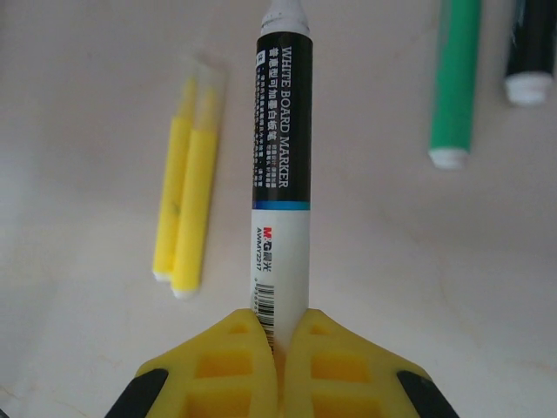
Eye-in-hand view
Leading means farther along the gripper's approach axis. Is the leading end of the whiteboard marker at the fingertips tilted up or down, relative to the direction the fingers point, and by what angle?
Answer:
up by 64°
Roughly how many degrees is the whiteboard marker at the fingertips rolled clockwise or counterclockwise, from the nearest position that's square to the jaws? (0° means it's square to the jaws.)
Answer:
0°
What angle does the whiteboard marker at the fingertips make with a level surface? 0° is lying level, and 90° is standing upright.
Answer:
1°
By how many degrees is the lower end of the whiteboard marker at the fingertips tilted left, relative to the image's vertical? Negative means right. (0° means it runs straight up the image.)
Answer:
1
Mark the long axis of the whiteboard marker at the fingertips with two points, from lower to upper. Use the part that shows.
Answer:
(280, 358) and (284, 0)
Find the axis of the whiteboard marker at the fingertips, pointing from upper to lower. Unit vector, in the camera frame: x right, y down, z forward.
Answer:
x=-0.01, y=1.00, z=0.01
